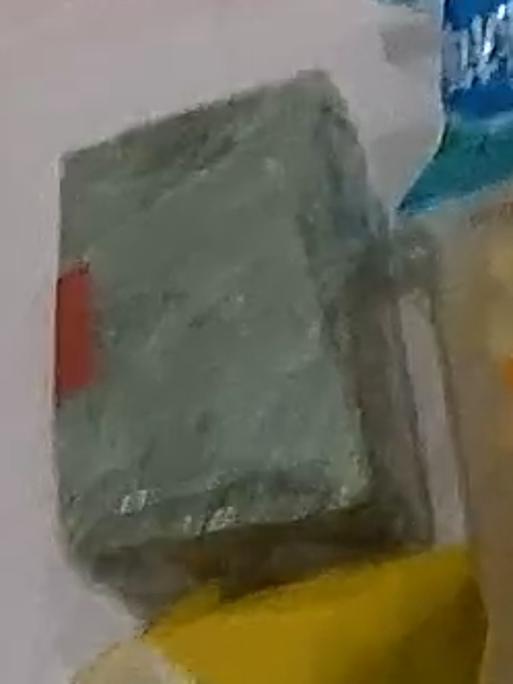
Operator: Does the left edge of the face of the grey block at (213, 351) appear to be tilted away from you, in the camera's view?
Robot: Yes.
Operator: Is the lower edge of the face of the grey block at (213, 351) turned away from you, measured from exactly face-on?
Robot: No.
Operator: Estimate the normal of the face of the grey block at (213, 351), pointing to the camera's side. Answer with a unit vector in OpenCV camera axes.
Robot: (-0.35, -0.51, -0.79)
